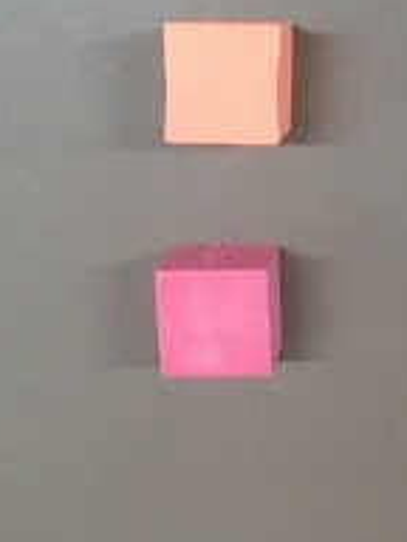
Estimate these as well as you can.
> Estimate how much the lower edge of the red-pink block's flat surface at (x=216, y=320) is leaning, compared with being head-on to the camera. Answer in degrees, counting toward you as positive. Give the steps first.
Normal (right, down, forward): [-0.16, 0.22, -0.96]
Result: -15
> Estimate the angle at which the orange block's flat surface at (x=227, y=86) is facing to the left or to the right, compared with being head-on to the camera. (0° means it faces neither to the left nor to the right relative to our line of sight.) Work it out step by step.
Normal (right, down, forward): [-0.15, 0.21, -0.97]
Result: 8 degrees left.
